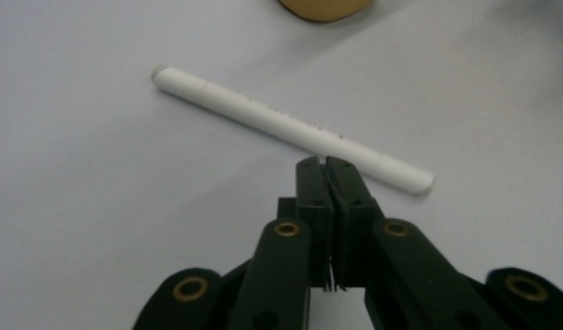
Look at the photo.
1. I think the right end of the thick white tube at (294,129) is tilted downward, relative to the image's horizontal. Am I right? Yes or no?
Yes
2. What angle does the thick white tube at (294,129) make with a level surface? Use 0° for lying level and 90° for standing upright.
0°
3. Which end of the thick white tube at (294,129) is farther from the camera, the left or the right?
Left
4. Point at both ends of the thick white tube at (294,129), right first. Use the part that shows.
(431,186) and (153,71)
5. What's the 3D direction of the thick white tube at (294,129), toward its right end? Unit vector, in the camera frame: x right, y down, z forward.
(0.92, 0.39, -0.11)
